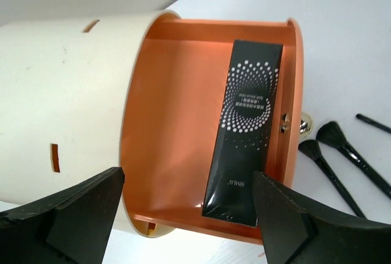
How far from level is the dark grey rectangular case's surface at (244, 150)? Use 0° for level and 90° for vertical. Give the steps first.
Normal (right, down, forward): (-0.22, -0.20, -0.96)
Up: (-0.20, -0.28, -0.94)
Result: 5 degrees

